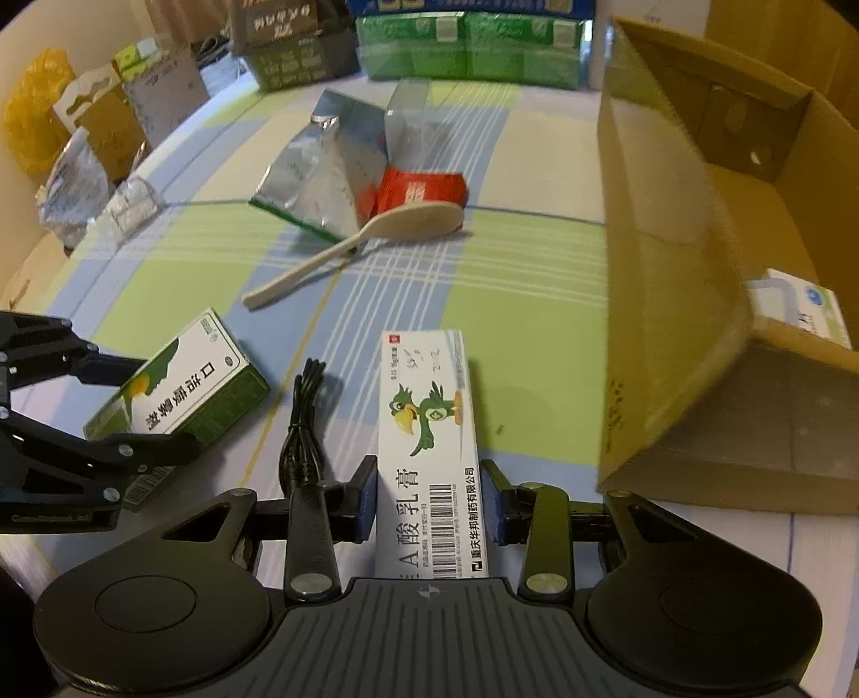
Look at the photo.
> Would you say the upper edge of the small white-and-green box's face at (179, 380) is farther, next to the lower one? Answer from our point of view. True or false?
true
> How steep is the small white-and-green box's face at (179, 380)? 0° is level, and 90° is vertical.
3 degrees
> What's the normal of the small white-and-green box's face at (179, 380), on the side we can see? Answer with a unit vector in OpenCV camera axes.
x=-0.05, y=-0.49, z=-0.87
